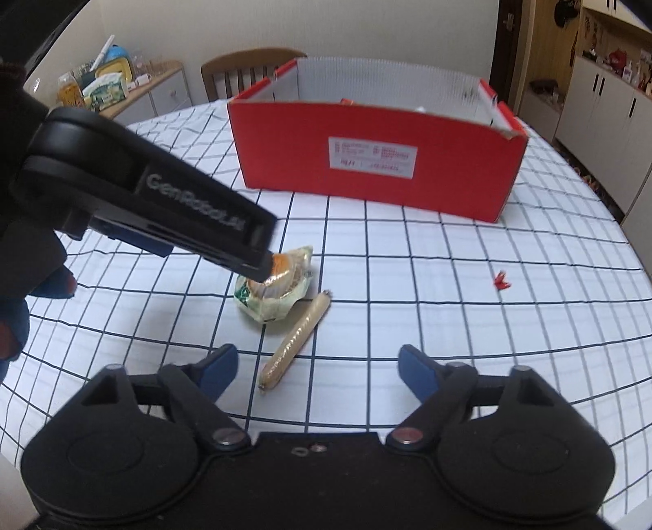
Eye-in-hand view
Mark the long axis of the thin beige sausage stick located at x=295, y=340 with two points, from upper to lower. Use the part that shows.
x=329, y=291 and x=260, y=389
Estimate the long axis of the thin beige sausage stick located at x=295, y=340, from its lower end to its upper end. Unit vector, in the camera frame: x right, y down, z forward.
[0.50, -0.67, 0.54]
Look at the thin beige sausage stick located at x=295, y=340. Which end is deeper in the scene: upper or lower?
the upper end
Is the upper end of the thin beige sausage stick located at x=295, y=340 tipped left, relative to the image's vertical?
no
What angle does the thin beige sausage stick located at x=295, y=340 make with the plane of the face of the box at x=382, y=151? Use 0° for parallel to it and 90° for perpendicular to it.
73°
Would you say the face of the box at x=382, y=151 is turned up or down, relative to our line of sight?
down
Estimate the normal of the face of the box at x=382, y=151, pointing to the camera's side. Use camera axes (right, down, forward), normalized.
[-0.24, 0.79, -0.57]
